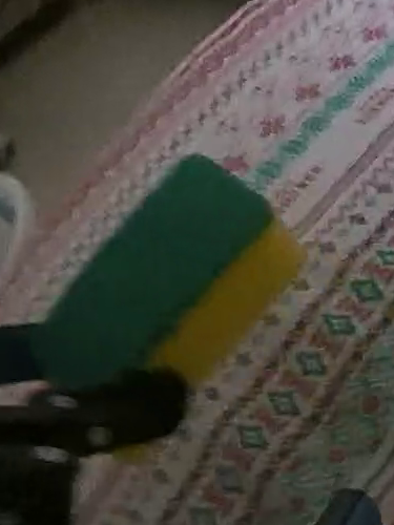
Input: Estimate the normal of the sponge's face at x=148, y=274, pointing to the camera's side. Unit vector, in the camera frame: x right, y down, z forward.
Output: [-0.52, -0.56, -0.64]
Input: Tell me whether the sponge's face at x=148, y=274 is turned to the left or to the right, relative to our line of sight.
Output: Left.
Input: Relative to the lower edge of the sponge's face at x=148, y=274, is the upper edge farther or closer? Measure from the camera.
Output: Farther.
